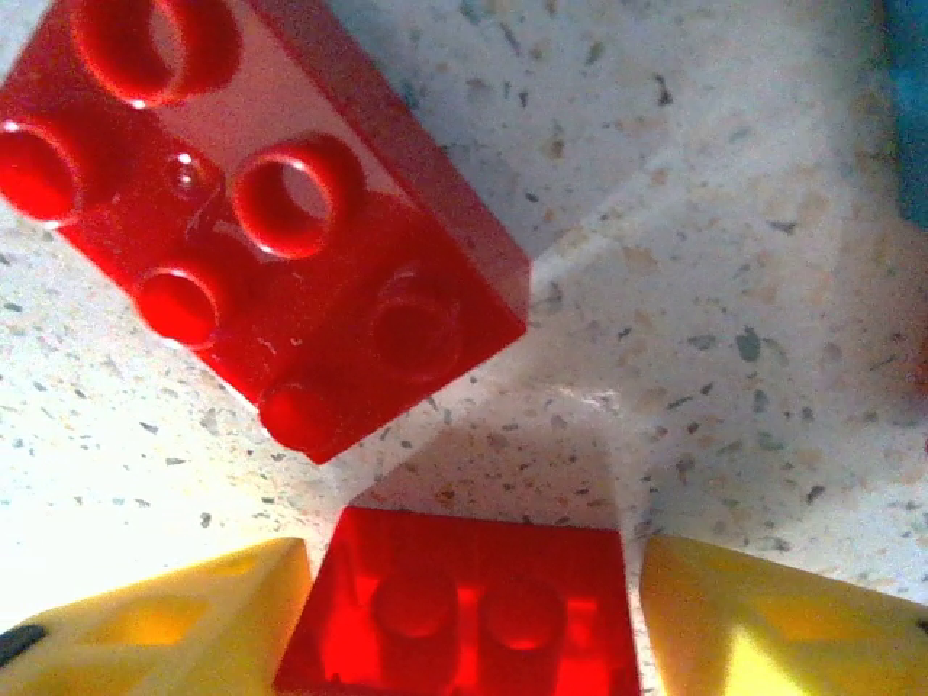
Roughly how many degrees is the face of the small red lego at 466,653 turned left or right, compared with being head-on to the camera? 0°.
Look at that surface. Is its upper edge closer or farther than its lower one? Farther.
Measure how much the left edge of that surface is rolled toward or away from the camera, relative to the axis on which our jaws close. 1° toward the camera.
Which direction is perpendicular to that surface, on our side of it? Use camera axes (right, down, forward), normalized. x=-0.01, y=-0.86, z=-0.52
